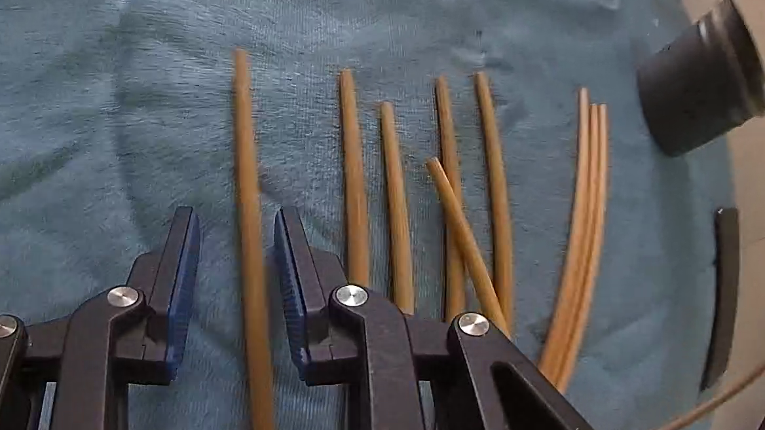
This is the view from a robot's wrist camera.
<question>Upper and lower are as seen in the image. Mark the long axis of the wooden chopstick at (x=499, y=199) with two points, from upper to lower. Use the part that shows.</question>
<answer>(x=478, y=72) and (x=503, y=327)</answer>
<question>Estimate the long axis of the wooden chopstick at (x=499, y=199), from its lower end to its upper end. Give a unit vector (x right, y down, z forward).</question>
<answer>x=-0.06, y=-0.99, z=0.13</answer>
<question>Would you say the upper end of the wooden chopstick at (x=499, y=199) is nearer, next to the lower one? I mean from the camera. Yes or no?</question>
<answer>No</answer>
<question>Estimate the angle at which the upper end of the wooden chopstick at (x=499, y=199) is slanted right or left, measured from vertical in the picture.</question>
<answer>6 degrees left</answer>
